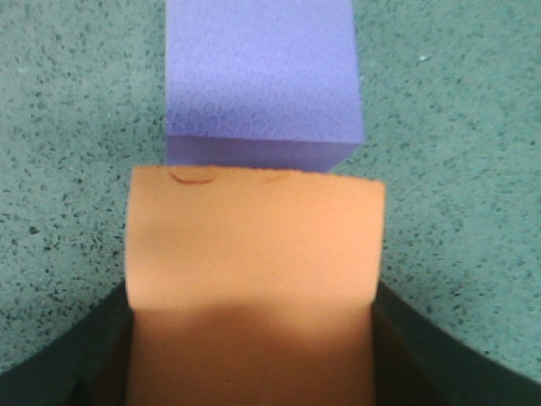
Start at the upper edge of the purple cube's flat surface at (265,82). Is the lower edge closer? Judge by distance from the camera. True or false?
true
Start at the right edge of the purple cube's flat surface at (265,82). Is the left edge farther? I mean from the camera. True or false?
false
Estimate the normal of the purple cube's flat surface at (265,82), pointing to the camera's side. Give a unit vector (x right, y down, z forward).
(0.21, -0.24, -0.95)
